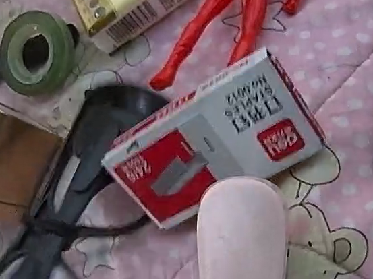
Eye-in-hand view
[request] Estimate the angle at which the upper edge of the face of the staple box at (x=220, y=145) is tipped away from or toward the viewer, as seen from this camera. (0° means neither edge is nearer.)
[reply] Toward the viewer by 11°
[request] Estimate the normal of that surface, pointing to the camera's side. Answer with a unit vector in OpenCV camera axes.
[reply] [-0.09, 0.18, -0.98]
